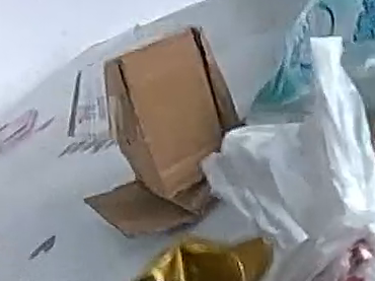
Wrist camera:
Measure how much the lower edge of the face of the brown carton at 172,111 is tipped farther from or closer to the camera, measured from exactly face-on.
2 degrees farther from the camera
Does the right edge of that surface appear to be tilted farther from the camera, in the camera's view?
yes
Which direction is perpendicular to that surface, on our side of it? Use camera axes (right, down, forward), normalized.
[0.48, 0.07, -0.88]
